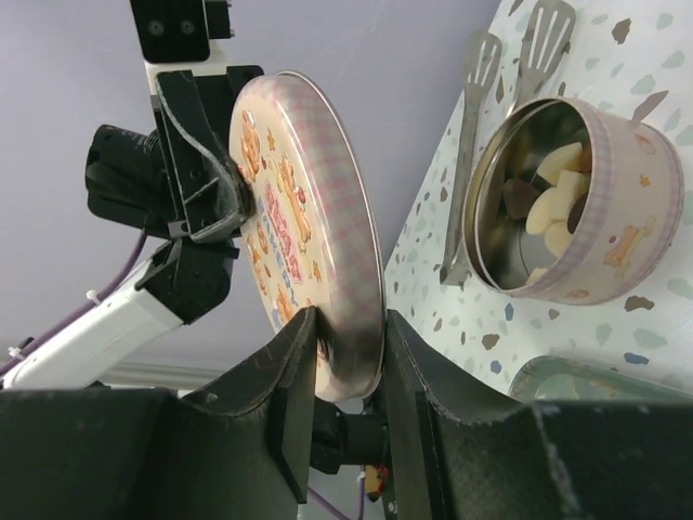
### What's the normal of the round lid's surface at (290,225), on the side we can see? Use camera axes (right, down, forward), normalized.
x=-0.89, y=0.21, z=-0.40

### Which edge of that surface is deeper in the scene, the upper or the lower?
The lower edge

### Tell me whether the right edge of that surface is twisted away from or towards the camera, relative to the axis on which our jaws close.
Towards the camera

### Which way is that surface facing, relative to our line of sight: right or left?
Left

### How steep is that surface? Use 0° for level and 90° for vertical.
23 deg

